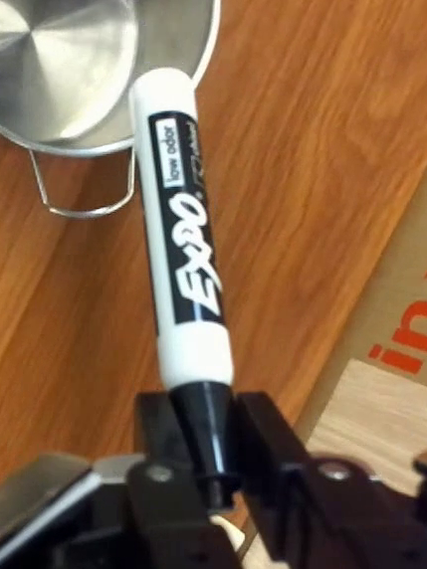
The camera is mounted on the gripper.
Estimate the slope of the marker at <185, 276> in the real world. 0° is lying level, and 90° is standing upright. 35 degrees
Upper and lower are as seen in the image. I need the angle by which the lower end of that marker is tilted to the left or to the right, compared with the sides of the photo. right by 8 degrees
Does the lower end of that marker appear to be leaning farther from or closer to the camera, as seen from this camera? closer
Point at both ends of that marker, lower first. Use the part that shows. <212, 474> and <156, 69>
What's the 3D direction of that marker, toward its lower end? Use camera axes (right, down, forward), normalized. (0.14, 0.89, -0.43)
